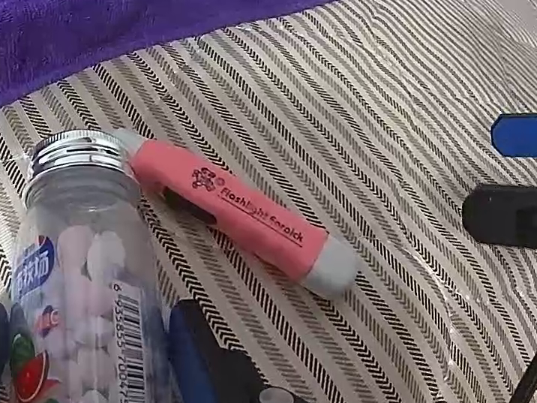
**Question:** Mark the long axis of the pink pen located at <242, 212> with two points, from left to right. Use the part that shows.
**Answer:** <128, 144> and <352, 283>

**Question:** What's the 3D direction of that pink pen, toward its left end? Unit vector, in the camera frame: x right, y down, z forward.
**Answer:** (-0.86, -0.52, 0.03)

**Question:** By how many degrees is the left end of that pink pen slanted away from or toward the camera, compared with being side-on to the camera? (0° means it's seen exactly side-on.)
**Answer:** Away from the camera by 4°.

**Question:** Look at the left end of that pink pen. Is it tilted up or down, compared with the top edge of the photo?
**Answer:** Up.

